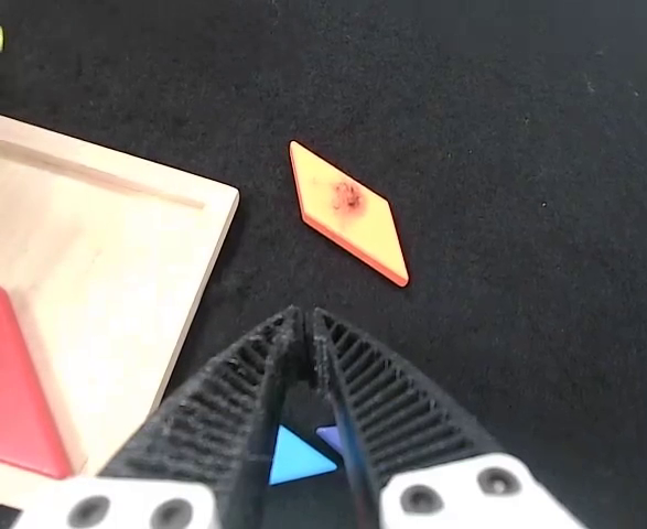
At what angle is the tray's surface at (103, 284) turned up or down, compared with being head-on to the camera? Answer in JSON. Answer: {"direction": "up", "degrees": 22}
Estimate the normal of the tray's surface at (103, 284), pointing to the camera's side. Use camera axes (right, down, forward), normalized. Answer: x=0.10, y=-0.39, z=-0.91
